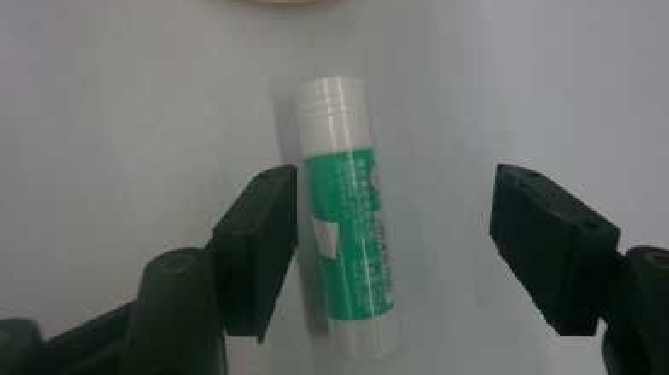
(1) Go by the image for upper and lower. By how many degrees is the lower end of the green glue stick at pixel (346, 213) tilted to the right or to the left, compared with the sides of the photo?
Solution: right by 9 degrees
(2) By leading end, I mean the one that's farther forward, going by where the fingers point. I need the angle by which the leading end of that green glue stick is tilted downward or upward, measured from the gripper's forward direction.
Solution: up by 72 degrees
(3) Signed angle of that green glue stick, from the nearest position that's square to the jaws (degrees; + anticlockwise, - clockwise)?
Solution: 10
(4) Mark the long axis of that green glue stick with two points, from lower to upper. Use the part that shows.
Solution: (369, 358) and (325, 78)
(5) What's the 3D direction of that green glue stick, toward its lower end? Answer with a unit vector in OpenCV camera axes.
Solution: x=0.15, y=0.99, z=0.04
